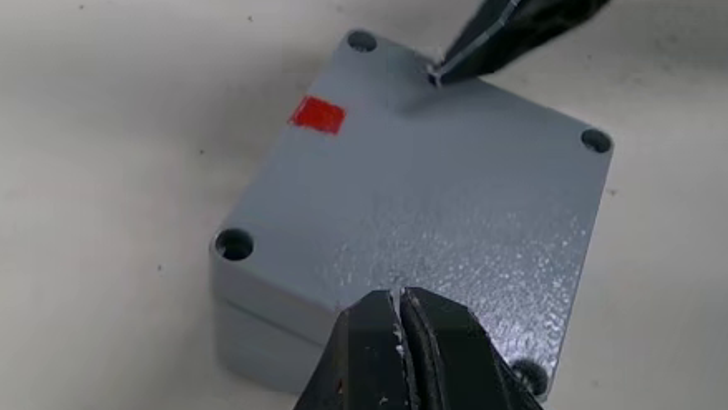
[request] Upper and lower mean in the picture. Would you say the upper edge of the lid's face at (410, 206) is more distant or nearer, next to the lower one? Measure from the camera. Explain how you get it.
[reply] Normal (right, down, forward): [0.21, -0.56, -0.80]
Result: more distant
